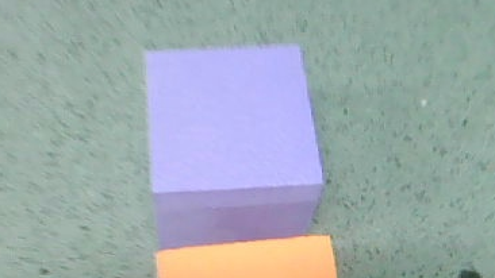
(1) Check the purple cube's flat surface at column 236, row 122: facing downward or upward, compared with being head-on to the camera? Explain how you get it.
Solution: Normal (right, down, forward): [0.05, -0.50, -0.87]
Result: Up
